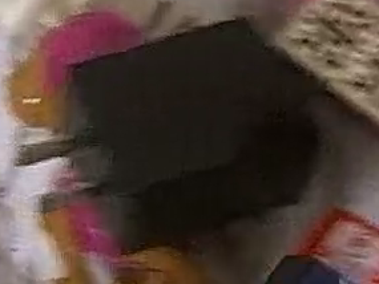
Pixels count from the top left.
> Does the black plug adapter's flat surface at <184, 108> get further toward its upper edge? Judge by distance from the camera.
yep
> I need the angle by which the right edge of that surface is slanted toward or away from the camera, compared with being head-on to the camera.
10° away from the camera
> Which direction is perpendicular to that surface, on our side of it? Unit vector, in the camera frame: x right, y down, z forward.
x=0.13, y=-0.54, z=-0.83
